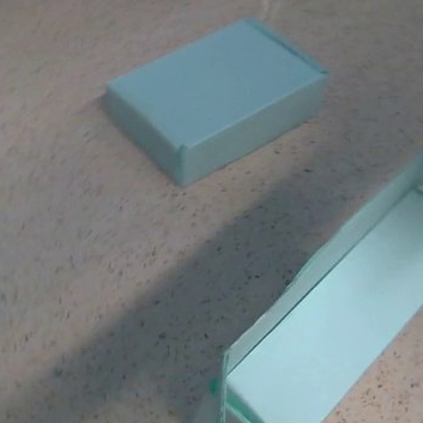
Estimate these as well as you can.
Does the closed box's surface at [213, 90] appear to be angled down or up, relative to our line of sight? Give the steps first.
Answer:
Normal (right, down, forward): x=0.07, y=-0.62, z=-0.78
Result: up
